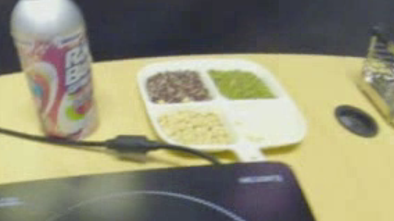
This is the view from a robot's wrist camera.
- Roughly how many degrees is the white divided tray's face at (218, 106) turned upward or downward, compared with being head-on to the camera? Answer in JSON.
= {"direction": "up", "degrees": 53}
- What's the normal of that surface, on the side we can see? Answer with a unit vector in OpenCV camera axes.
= [-0.01, -0.79, -0.62]
